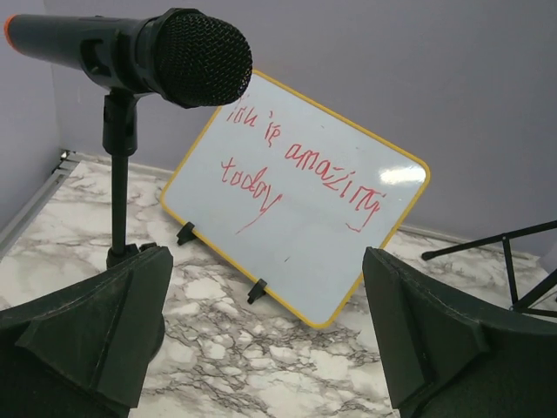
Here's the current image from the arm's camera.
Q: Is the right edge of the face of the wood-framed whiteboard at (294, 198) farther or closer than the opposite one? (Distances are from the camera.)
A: Closer
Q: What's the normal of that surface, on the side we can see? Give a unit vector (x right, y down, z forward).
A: [-0.28, -0.17, -0.95]
